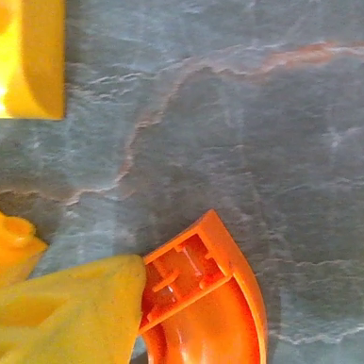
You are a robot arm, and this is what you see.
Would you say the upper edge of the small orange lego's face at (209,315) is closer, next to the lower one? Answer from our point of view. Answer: yes
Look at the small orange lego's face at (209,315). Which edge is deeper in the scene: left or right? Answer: the left edge
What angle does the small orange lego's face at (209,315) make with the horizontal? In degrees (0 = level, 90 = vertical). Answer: 11 degrees
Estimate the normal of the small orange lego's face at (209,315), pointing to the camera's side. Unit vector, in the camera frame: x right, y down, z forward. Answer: x=-0.26, y=0.35, z=-0.90
